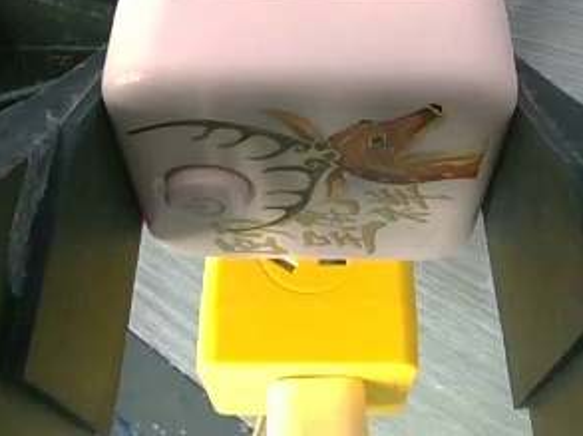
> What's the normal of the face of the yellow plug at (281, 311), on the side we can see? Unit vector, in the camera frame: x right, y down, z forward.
(-0.02, -0.17, -0.98)
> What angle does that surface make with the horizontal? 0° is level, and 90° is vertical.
50°
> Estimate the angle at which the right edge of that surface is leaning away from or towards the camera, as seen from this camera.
2° towards
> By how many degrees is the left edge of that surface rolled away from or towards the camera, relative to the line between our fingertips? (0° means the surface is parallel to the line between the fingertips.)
1° towards
